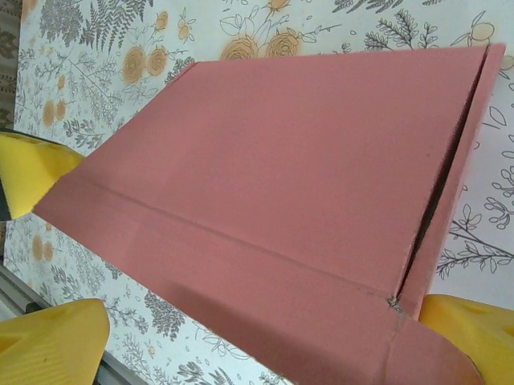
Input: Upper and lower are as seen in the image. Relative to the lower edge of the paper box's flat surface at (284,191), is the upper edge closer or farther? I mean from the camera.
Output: Farther.
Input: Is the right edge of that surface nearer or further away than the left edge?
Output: Nearer.
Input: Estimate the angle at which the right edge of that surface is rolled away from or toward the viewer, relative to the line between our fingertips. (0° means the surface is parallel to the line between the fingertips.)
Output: Toward the viewer by 19°.
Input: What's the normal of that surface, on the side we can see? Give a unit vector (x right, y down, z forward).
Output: (-0.35, -0.65, -0.68)
